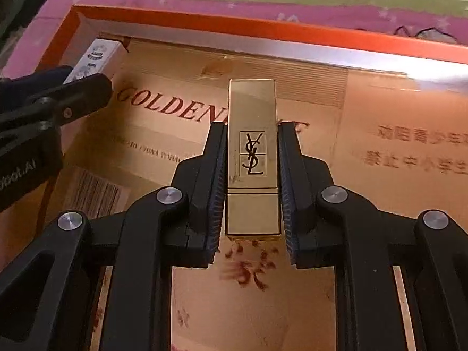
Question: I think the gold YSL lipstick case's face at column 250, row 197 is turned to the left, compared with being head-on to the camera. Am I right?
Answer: yes

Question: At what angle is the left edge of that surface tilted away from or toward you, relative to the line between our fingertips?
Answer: away from me by 11 degrees

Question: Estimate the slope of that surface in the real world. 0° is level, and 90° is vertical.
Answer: 2 degrees

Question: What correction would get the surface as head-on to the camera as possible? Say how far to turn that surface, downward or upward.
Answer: turn it downward by 8 degrees

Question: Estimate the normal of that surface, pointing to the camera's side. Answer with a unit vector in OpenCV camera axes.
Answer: (-0.24, -0.20, -0.95)

